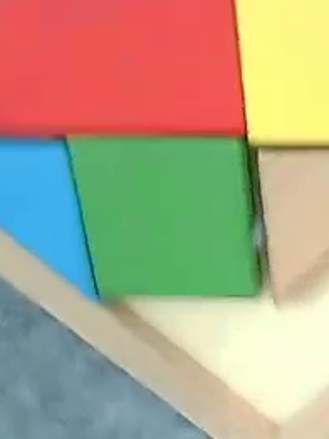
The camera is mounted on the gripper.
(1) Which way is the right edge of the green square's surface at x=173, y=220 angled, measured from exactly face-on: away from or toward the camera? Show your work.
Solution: Normal (right, down, forward): [-0.31, 0.27, -0.91]
Result: toward the camera
